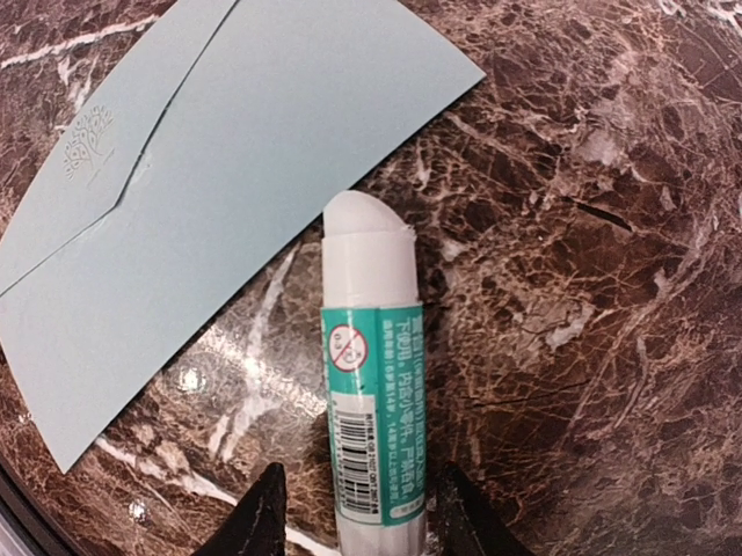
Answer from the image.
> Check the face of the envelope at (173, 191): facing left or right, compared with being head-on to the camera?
left
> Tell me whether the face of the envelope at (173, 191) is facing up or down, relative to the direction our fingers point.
up
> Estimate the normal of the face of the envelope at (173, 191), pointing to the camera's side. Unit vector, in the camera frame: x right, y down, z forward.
x=-0.17, y=-0.01, z=-0.98
